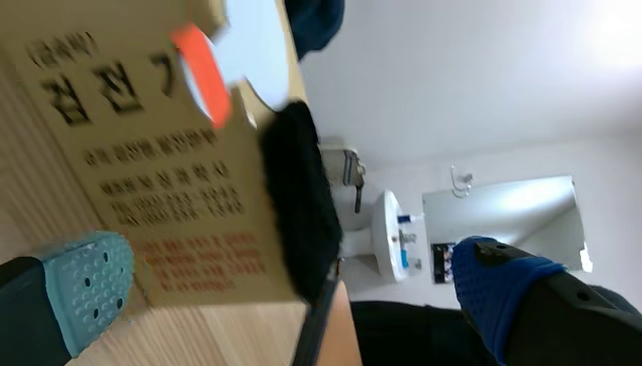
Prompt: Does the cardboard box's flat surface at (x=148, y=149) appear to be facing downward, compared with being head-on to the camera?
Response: Yes.

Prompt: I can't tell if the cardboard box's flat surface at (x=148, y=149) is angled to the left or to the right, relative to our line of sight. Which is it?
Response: To the left.

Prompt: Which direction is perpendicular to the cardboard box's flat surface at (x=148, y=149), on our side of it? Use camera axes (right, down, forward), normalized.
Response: [-0.20, 0.42, -0.88]

